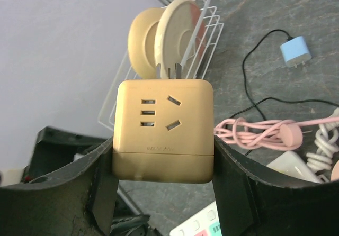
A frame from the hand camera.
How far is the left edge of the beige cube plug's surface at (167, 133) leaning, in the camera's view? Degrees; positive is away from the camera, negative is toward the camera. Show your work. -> Normal (right, down, forward): x=-0.03, y=-0.15, z=-0.99
Result: 2
